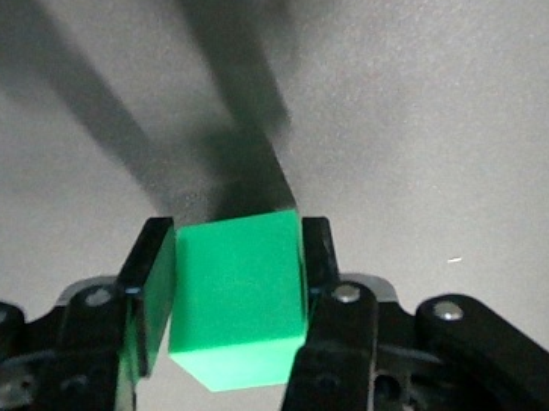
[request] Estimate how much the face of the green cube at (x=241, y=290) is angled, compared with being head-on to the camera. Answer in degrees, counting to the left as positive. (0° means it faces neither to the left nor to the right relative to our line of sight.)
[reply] 11
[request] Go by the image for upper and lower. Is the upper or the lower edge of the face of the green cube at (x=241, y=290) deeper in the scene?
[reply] upper
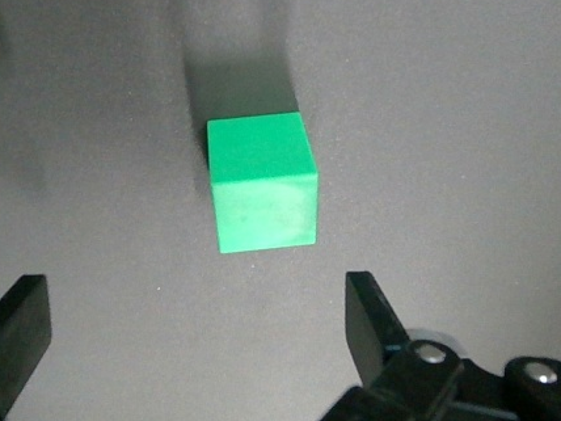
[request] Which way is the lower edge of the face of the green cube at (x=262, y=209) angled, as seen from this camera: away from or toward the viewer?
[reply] away
